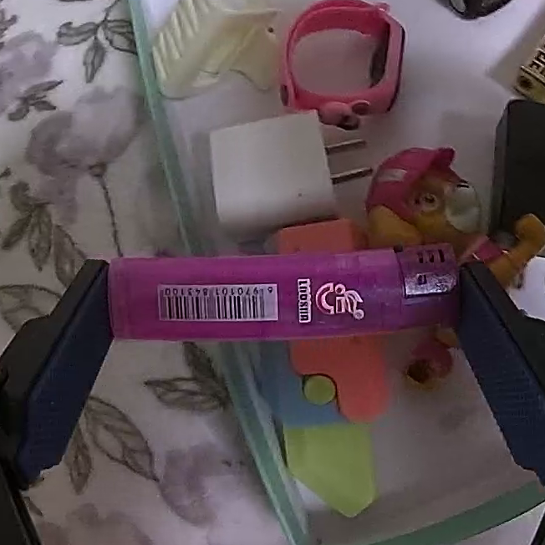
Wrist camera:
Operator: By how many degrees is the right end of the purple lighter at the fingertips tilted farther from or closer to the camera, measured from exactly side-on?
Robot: 1 degree farther.
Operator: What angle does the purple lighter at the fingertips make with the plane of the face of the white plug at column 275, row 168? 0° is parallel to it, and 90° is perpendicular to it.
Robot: 9 degrees.
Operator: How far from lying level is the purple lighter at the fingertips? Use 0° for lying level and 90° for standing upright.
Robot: 9 degrees.
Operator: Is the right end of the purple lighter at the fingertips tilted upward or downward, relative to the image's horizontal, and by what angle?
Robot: 2 degrees up.
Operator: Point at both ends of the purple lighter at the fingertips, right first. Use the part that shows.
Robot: column 459, row 285 and column 105, row 298
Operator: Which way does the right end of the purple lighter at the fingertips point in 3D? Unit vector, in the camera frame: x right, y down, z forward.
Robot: (1.00, -0.03, -0.01)
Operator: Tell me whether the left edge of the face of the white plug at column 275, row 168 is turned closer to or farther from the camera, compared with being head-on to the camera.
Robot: Farther.
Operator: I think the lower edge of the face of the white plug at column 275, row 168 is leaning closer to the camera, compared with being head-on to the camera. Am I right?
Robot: Yep.
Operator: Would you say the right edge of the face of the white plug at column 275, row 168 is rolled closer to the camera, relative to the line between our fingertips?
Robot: Yep.
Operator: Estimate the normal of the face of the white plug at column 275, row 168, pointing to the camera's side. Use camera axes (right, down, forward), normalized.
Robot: (-0.17, -0.24, -0.96)
